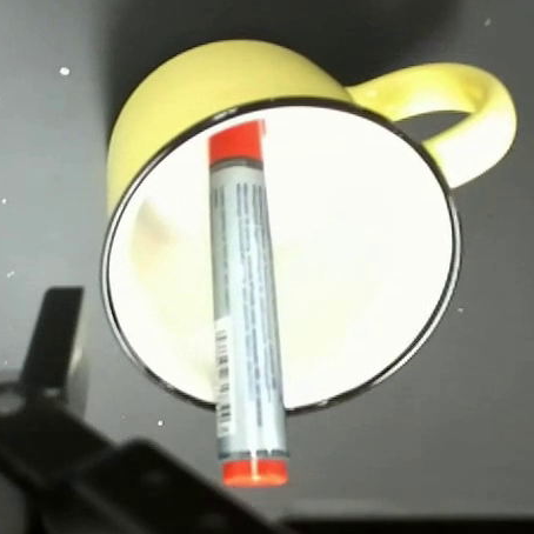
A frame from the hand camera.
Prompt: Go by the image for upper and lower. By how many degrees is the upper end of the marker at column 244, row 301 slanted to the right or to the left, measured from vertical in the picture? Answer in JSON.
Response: {"direction": "left", "degrees": 2}

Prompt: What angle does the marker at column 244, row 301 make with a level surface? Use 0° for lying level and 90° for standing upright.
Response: 47 degrees

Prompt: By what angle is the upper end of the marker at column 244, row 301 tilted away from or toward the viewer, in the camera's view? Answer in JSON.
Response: {"direction": "away", "degrees": 16}

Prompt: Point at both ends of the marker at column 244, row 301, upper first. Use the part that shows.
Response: column 237, row 124 and column 251, row 487

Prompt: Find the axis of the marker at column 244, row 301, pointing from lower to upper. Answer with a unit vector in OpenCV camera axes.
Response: x=-0.04, y=-0.95, z=0.31

